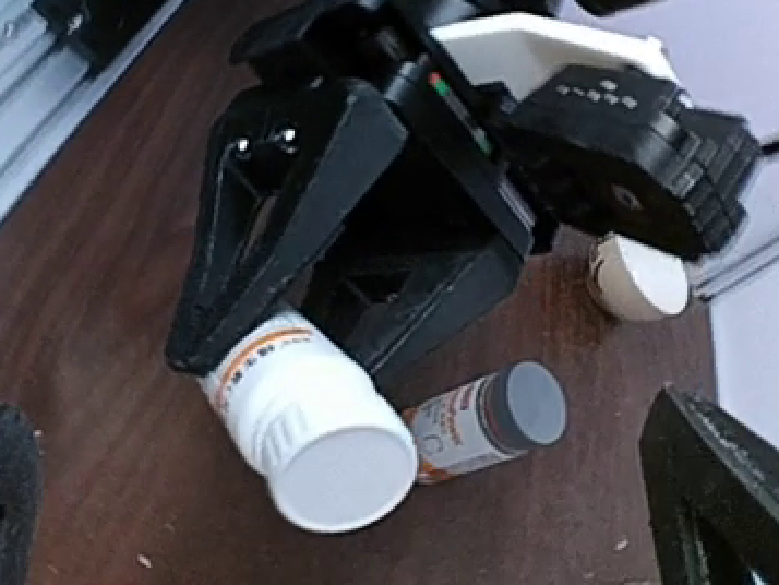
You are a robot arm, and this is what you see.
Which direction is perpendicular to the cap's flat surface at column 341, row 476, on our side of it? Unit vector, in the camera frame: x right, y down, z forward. x=0.37, y=0.38, z=-0.85
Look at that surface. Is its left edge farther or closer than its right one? closer
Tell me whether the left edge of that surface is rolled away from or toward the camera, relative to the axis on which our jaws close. toward
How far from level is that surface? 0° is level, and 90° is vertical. 49 deg
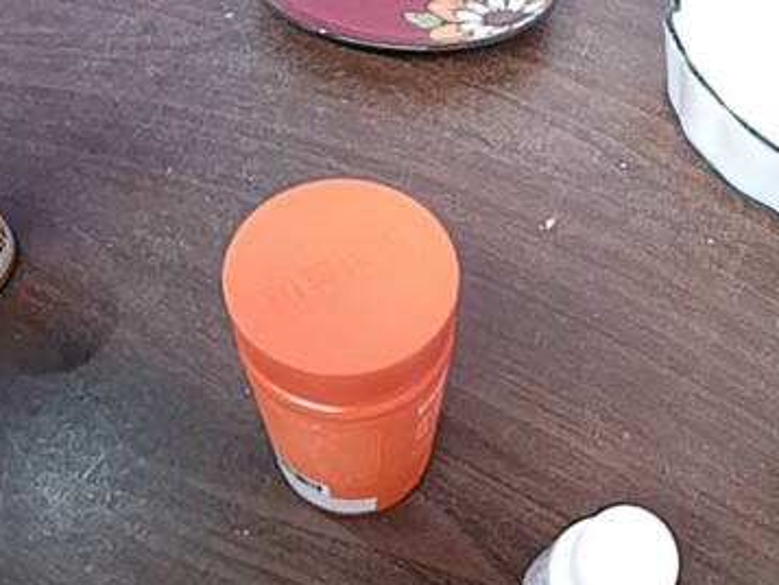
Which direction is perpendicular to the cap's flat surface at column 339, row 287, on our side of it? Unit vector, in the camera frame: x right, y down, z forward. x=0.01, y=-0.53, z=-0.85
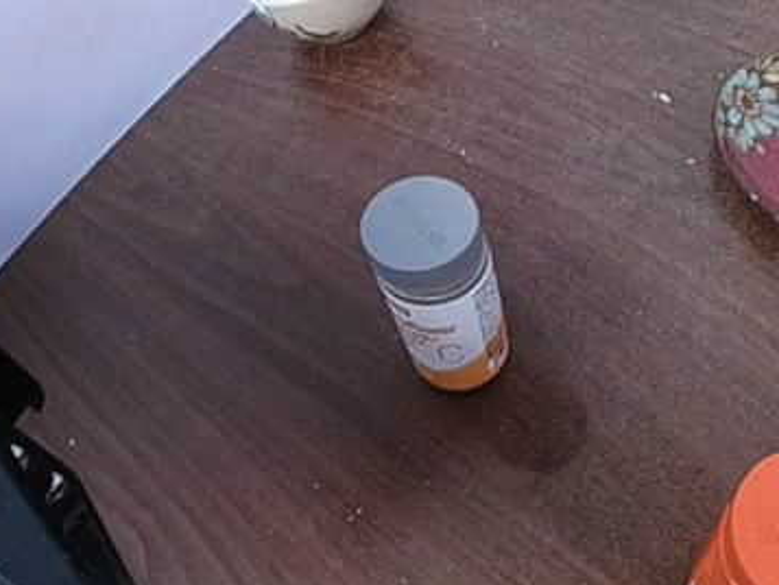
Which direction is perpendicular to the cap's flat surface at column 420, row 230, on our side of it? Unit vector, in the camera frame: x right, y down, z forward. x=-0.24, y=-0.54, z=-0.80
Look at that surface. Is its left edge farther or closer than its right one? farther
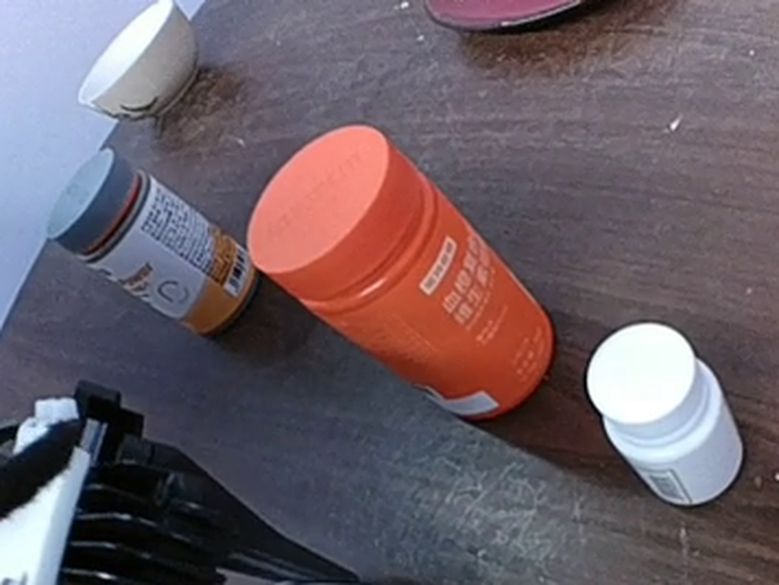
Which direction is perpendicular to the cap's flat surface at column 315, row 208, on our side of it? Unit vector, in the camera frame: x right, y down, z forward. x=-0.58, y=-0.50, z=-0.65
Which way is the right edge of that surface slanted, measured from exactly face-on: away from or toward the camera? toward
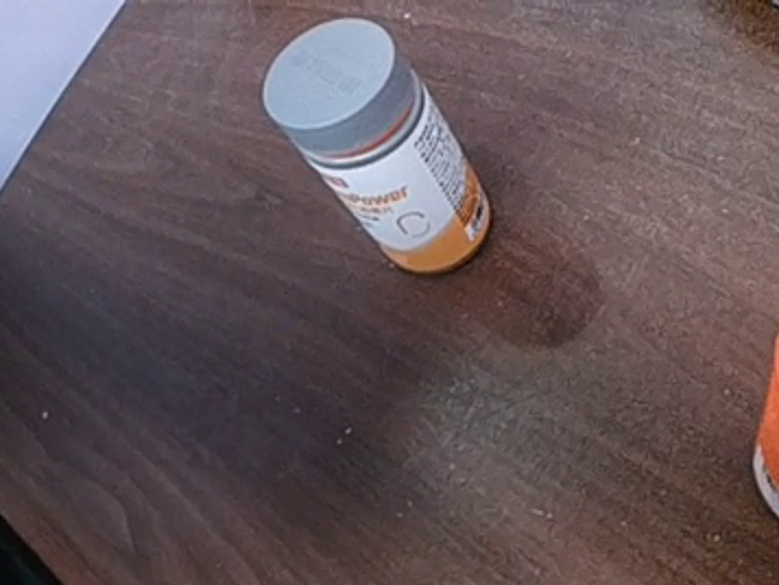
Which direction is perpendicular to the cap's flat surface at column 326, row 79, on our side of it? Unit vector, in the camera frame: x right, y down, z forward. x=-0.37, y=-0.43, z=-0.82
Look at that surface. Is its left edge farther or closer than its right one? farther
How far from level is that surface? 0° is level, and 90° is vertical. 1 deg
